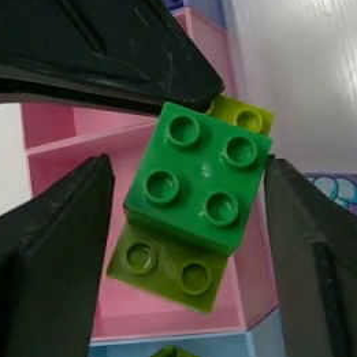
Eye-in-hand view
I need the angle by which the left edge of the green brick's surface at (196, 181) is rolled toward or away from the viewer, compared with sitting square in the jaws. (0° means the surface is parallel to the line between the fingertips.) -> 1 deg toward the viewer.
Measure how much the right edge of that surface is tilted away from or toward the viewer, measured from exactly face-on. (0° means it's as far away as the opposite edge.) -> 0 deg.
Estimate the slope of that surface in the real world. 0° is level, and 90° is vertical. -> 27 deg.
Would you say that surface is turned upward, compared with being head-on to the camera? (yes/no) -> Yes.
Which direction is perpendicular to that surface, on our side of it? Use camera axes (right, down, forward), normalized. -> (-0.04, -0.16, -0.99)
